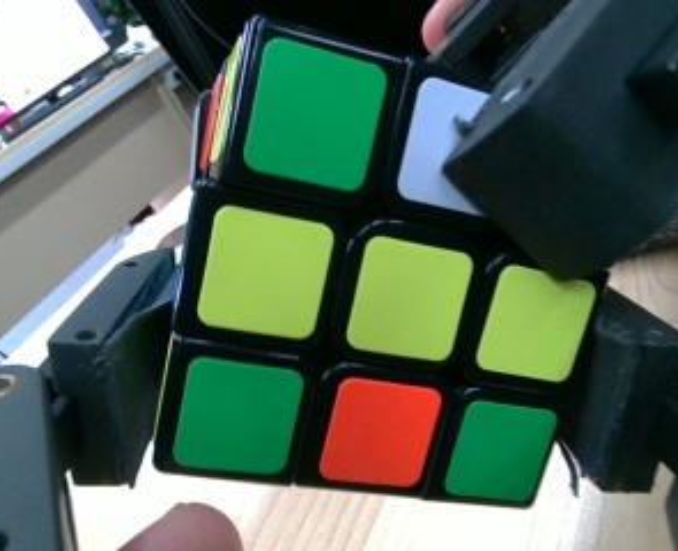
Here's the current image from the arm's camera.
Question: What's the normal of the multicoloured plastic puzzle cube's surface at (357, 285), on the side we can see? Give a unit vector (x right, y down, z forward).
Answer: (0.12, 0.24, -0.96)

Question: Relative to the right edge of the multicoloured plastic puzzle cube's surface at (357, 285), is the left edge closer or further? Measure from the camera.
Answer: closer

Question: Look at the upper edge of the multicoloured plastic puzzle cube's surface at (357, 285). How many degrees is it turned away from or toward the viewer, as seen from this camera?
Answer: 15 degrees toward

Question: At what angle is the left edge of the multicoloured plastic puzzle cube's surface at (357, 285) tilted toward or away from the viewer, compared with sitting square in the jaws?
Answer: 1 degree toward

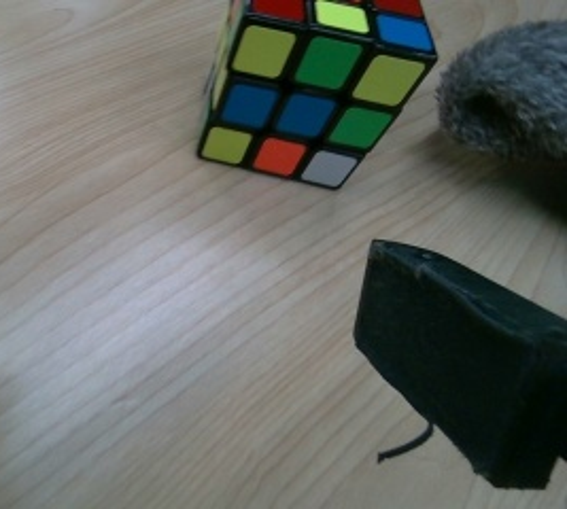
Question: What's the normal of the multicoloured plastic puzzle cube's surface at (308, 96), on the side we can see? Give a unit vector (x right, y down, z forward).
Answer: (0.04, 0.79, -0.61)

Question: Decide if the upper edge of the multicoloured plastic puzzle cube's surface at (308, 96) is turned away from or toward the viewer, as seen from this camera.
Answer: toward

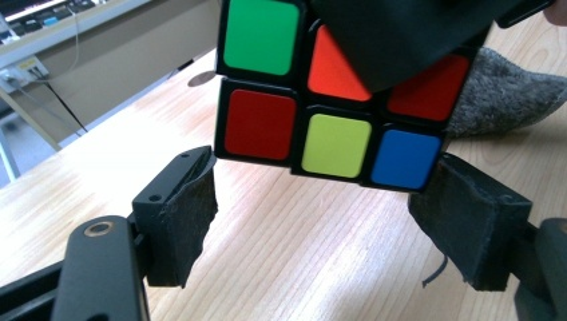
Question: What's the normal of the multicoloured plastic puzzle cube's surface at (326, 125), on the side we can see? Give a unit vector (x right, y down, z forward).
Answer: (0.01, 0.43, -0.90)

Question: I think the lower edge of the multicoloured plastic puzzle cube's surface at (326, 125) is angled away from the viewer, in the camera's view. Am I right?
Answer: yes

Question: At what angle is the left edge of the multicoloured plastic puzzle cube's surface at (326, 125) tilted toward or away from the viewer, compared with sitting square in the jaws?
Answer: 1 degree toward

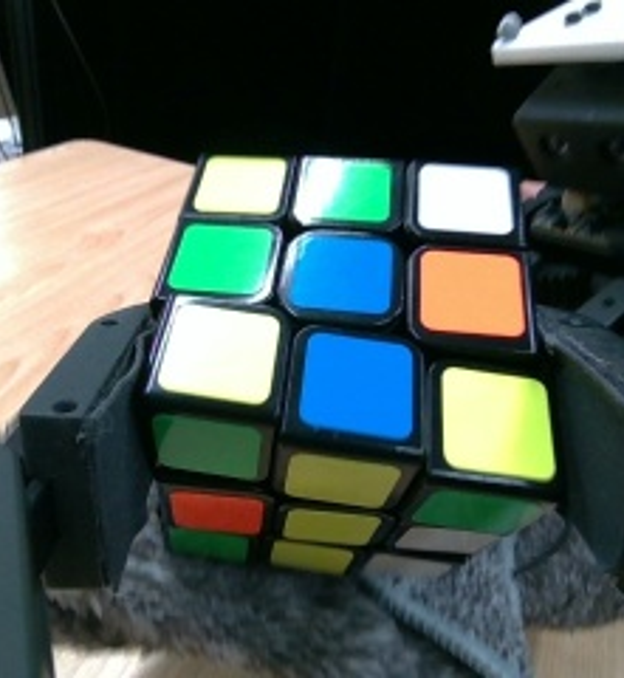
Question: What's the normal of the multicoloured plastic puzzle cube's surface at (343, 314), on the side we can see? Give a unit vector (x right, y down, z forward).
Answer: (0.02, -0.52, -0.85)

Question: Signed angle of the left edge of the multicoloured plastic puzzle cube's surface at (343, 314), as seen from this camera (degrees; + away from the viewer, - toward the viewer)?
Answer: -4

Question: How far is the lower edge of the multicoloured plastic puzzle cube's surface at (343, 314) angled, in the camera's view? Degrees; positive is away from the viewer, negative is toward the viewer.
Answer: -34

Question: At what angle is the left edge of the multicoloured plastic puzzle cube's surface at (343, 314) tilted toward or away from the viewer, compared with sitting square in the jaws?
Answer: 2 degrees away

